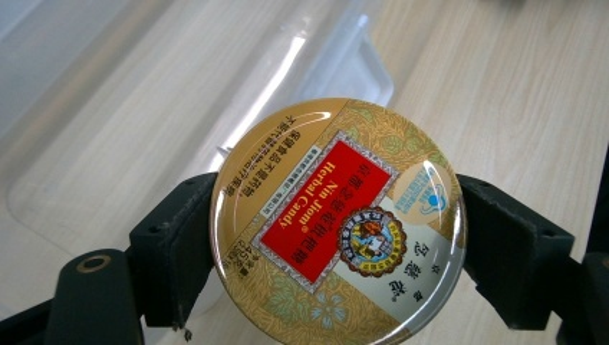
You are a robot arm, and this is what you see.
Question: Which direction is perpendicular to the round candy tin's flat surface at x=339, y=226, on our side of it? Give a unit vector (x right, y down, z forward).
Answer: x=-0.01, y=-0.20, z=-0.98

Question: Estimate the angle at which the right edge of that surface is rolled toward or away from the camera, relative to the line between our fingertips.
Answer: toward by 1°

